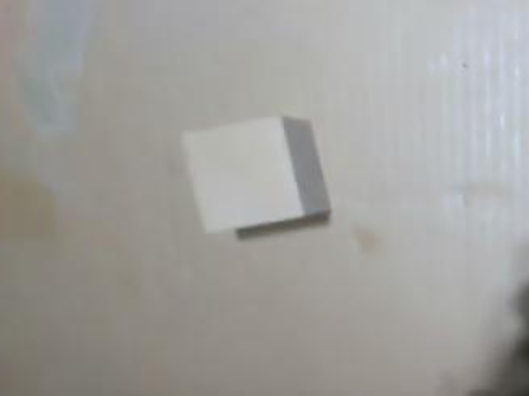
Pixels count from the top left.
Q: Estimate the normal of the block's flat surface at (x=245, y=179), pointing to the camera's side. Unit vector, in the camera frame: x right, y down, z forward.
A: x=-0.34, y=0.06, z=-0.94
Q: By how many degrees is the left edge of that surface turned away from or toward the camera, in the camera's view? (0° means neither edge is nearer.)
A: 21 degrees away from the camera
